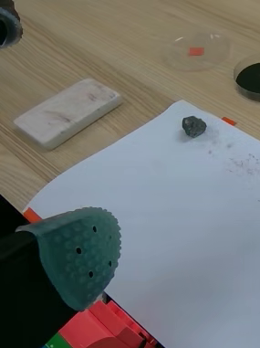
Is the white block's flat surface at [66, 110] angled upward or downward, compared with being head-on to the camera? up
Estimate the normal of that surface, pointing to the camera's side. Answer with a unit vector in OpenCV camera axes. [-0.33, -0.64, -0.70]
